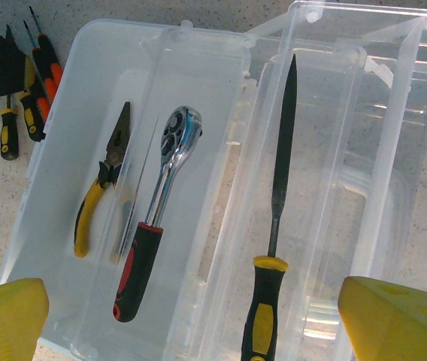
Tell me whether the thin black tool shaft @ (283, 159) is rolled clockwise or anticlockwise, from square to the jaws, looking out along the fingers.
clockwise
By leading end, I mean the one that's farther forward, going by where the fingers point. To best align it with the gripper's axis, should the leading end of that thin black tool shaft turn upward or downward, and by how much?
turn it downward by 53 deg
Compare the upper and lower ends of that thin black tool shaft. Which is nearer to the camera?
the lower end
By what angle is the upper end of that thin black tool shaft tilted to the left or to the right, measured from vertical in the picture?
to the right by 7 deg
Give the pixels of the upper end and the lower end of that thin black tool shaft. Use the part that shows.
(294, 55) and (271, 257)
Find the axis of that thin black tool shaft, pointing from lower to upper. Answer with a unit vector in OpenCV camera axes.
x=0.15, y=-0.97, z=0.20
